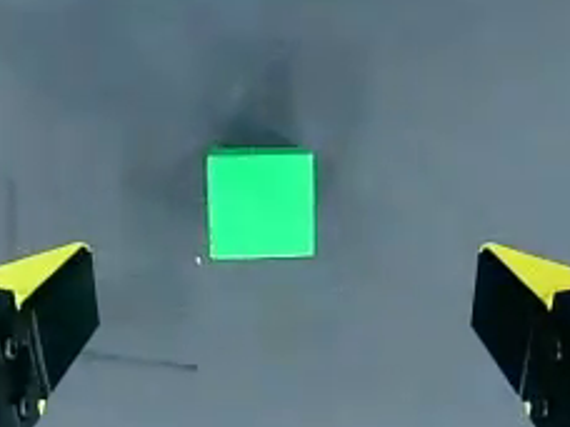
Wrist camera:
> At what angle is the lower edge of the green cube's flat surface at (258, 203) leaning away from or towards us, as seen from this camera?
9 degrees away from us
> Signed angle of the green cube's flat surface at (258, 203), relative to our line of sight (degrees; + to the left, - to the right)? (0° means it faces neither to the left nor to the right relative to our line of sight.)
-1
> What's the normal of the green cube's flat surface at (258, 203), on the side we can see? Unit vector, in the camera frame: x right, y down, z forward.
(0.07, 0.17, -0.98)
